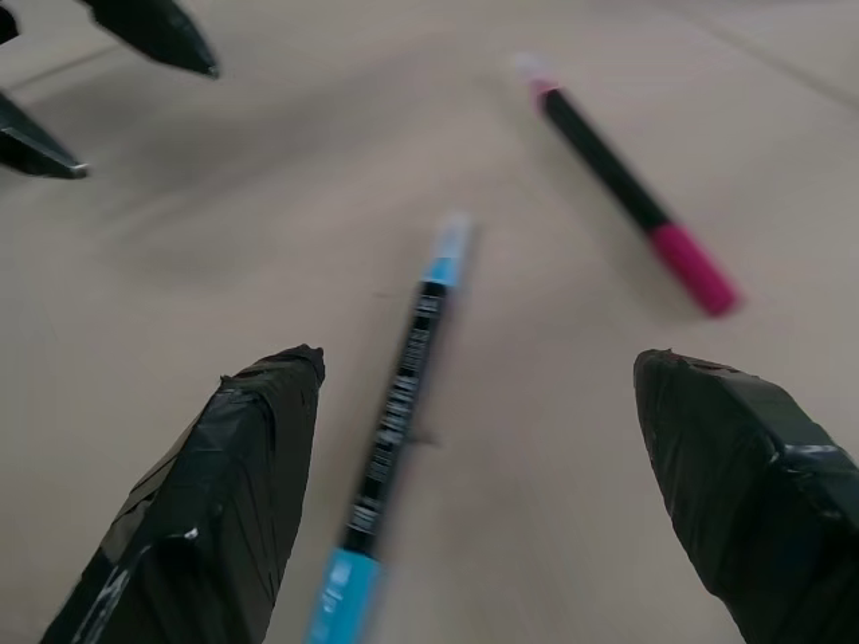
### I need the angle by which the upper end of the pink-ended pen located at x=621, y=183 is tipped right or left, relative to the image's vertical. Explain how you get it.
Ends: upper x=516, y=58; lower x=727, y=311
Result: left by 40°

